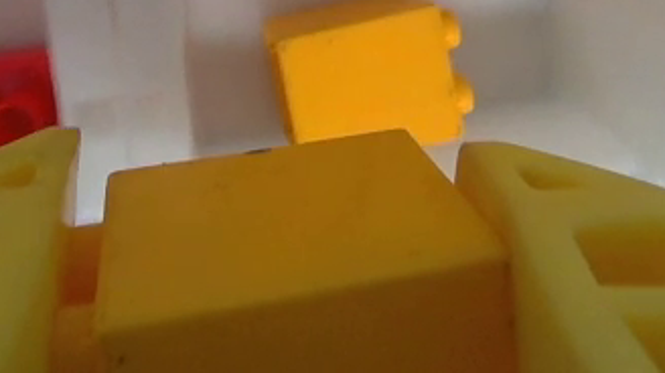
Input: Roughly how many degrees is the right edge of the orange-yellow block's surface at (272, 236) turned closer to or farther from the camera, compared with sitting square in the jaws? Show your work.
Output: Normal (right, down, forward): x=-0.01, y=-0.84, z=-0.54
Line between the fingertips: x=1.00, y=-0.02, z=0.05
Result: Closer by 1°
